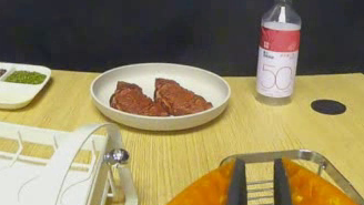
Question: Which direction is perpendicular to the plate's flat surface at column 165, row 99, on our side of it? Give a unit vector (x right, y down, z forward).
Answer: x=-0.01, y=-0.90, z=-0.44

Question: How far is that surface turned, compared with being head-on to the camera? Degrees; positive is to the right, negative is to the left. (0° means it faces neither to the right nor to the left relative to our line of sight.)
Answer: -2

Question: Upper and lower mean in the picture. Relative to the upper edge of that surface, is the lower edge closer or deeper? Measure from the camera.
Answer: closer

